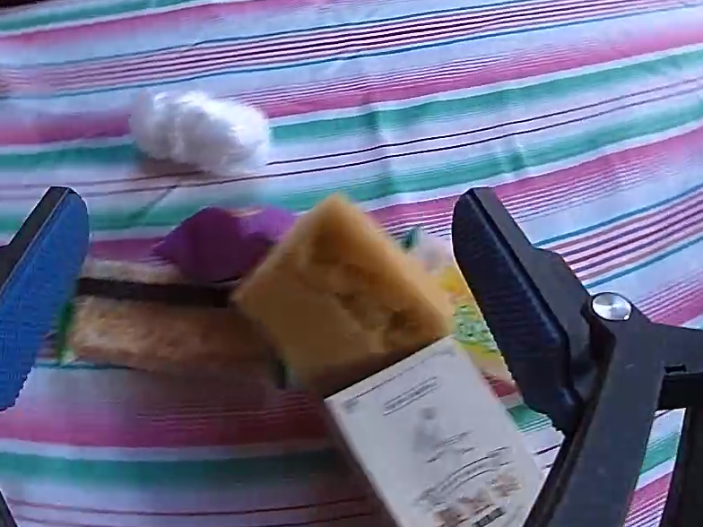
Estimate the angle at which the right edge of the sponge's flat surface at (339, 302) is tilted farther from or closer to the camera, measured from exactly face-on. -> 4 degrees closer
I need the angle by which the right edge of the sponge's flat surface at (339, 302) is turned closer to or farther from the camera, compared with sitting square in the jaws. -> 11 degrees closer
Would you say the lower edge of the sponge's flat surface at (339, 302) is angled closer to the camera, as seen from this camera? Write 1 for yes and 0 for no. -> 0
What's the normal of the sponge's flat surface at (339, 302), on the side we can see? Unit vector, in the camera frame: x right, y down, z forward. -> (-0.05, 0.31, -0.95)
